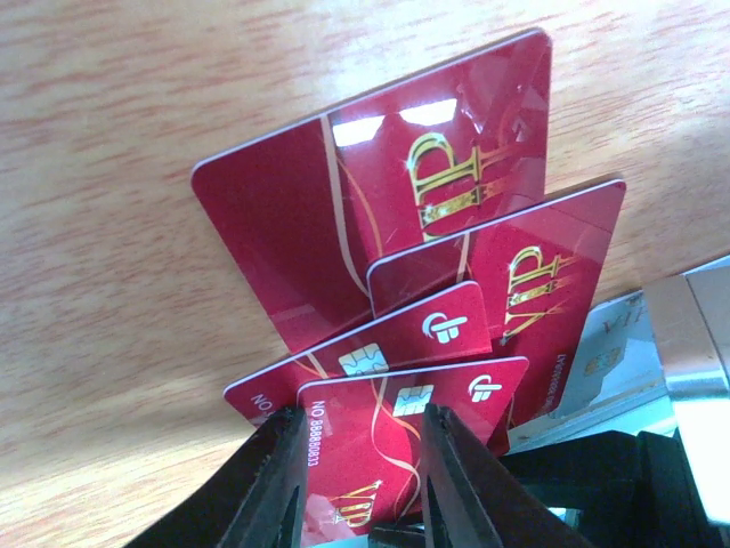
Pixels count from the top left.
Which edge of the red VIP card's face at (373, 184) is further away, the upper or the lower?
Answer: The lower edge
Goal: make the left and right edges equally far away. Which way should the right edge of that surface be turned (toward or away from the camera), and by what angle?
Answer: Turn it 22° toward the camera
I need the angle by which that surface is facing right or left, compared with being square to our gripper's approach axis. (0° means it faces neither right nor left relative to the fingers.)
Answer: 20° right
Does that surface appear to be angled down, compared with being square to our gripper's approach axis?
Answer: Yes
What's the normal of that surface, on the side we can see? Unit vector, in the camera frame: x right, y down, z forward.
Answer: (0.33, 0.60, -0.73)
